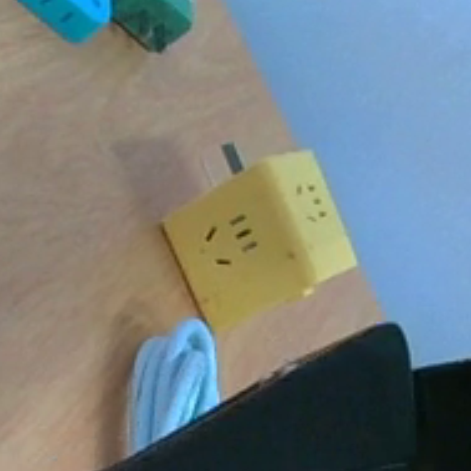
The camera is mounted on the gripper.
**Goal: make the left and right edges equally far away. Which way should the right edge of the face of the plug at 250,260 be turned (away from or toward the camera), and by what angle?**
turn it away from the camera by 20 degrees

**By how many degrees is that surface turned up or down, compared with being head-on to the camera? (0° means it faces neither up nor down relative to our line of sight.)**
down by 9 degrees

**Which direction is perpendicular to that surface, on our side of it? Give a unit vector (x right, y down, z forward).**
x=-0.35, y=0.13, z=-0.93

